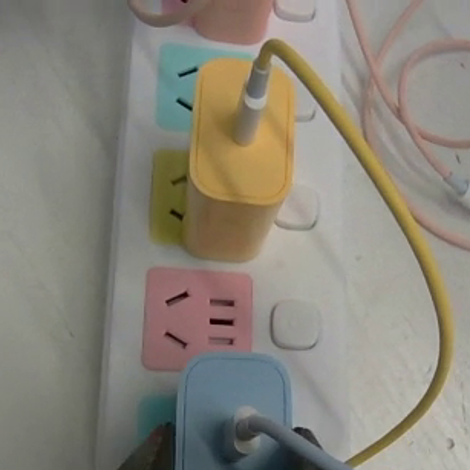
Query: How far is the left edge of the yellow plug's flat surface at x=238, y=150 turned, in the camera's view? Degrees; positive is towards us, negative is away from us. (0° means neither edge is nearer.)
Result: 3
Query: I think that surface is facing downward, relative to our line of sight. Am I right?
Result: No
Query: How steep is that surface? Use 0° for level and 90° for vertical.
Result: 8 degrees
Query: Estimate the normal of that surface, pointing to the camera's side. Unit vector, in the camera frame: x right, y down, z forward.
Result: (0.04, -0.32, -0.95)
